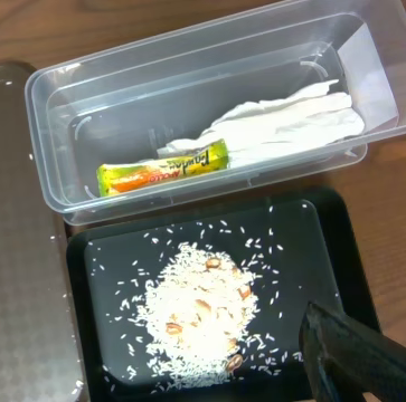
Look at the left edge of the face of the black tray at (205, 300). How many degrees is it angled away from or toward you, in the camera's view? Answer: Toward by 5°
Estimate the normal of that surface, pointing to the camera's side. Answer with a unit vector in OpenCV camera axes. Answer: [0.09, -0.15, -0.98]
